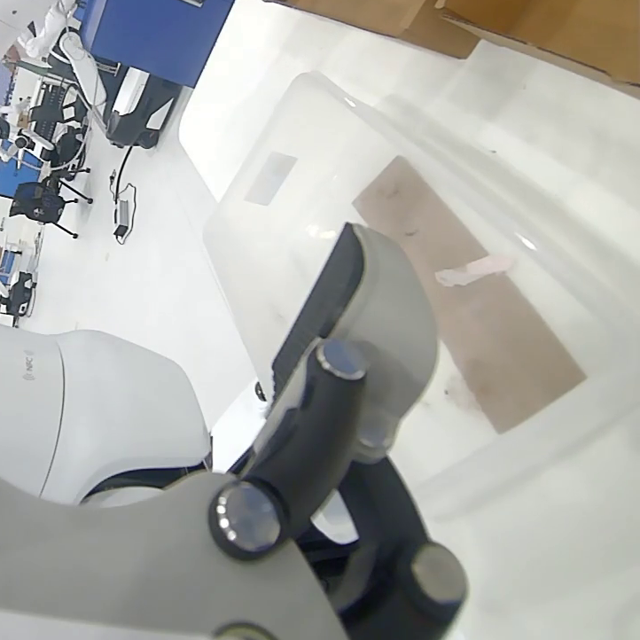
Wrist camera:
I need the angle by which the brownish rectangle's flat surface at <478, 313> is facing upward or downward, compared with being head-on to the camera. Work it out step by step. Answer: Normal (right, down, forward): [-0.69, -0.14, -0.71]
Result: 9° up
